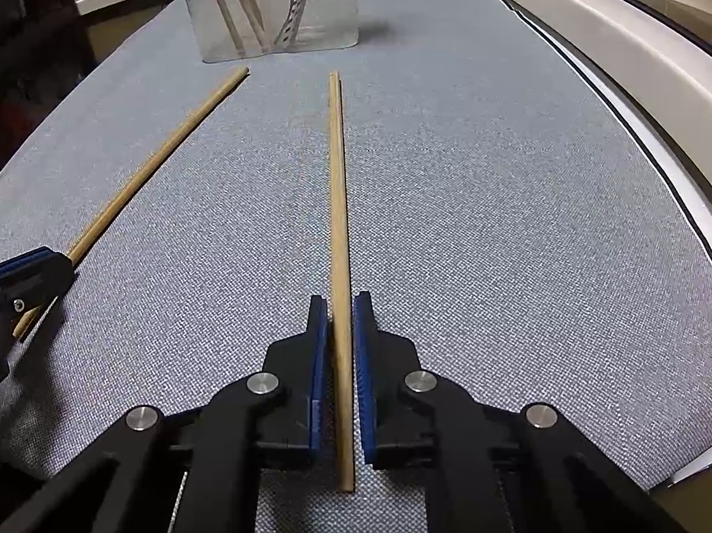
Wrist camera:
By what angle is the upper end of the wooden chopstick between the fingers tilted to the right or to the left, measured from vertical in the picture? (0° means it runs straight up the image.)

2° left

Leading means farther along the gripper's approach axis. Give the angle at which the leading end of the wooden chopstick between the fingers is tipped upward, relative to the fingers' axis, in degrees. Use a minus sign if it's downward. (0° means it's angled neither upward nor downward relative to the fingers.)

29

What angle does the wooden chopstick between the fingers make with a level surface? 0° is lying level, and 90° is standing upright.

1°

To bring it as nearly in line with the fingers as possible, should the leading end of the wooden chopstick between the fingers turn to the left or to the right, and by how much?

Turn it 1° right

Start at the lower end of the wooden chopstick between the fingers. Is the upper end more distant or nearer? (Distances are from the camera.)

More distant

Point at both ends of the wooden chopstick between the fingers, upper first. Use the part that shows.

334,72 and 346,492

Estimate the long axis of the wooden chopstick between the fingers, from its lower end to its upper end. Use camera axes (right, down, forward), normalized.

(-0.05, -0.78, 0.63)

